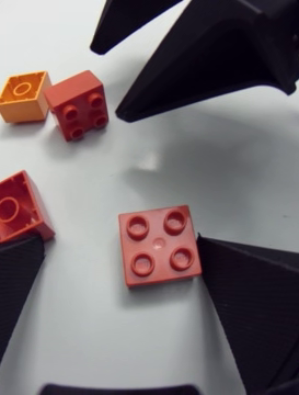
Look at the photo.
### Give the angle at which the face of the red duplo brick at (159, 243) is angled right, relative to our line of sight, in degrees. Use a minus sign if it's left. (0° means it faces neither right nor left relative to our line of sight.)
5

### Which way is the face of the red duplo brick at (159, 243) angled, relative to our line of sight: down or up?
Up

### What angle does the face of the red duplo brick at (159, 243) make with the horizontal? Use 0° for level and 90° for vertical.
3°

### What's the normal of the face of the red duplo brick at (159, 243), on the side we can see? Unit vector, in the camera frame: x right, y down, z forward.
x=0.05, y=-0.38, z=-0.92

